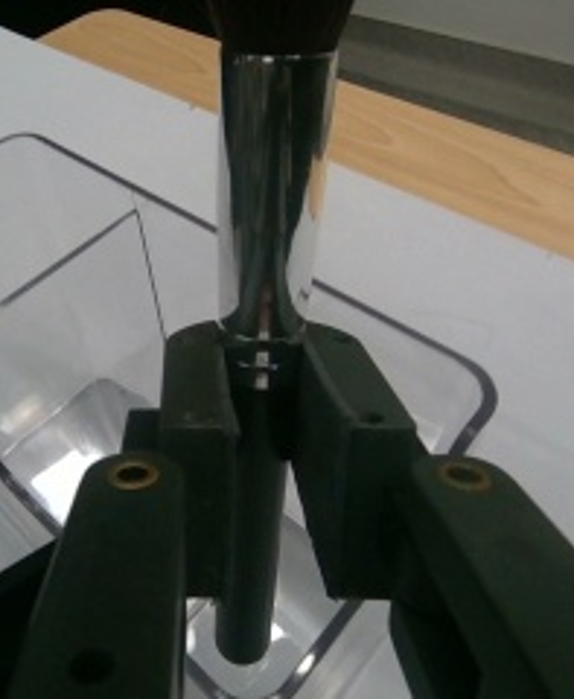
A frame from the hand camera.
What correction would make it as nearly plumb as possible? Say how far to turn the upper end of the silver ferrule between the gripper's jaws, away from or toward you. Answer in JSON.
{"turn": "toward", "degrees": 19}

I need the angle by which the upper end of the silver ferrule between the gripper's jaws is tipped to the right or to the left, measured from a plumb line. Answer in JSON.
{"direction": "right", "degrees": 5}

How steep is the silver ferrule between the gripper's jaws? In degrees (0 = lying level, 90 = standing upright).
70 degrees.

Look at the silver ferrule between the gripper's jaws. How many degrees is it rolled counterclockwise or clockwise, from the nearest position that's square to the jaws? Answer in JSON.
{"direction": "none", "degrees": 0}

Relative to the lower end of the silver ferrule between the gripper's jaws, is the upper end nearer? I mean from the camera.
Yes.

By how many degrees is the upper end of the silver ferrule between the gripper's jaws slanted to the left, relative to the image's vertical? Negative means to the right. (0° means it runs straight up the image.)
-4

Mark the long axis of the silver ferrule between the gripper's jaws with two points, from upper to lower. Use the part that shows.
column 280, row 52 and column 262, row 343

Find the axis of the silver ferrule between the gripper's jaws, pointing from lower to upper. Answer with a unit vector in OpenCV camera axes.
[0.07, -0.85, -0.52]

